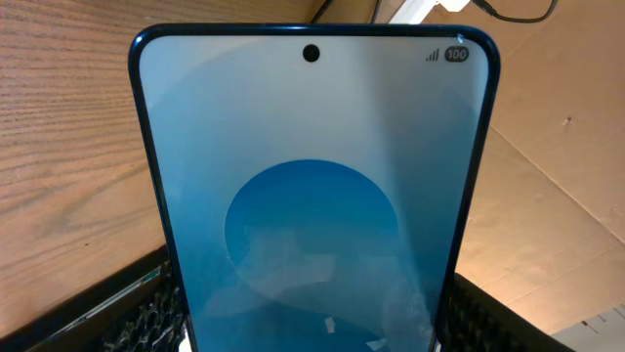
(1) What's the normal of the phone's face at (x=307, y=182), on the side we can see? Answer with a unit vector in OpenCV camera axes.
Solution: x=0.00, y=0.36, z=-0.93
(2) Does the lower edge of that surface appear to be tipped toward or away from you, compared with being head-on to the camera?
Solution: away from me
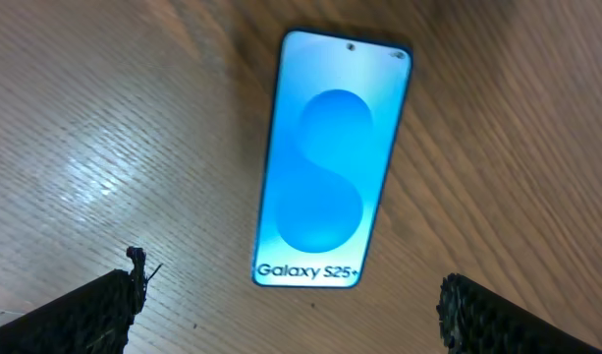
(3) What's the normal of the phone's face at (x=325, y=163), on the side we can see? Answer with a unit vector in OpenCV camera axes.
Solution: x=0.20, y=0.32, z=-0.93
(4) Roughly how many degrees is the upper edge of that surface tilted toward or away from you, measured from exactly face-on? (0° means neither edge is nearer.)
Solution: 17 degrees toward me
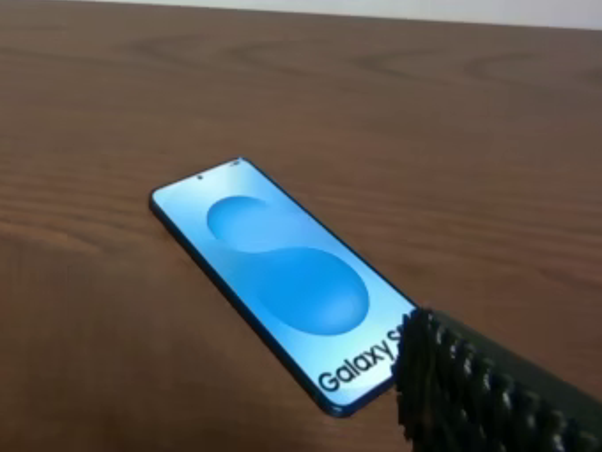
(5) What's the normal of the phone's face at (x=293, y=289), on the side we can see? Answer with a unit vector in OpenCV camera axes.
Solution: x=0.19, y=-0.72, z=-0.67
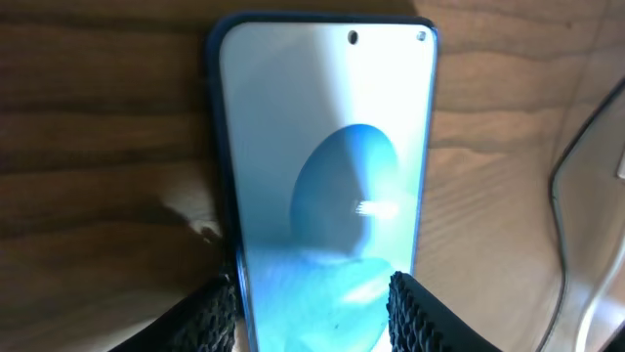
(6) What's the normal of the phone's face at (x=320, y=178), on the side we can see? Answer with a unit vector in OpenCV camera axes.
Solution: x=0.51, y=0.25, z=-0.82
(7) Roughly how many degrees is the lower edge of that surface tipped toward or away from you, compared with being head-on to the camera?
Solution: 18 degrees away from me
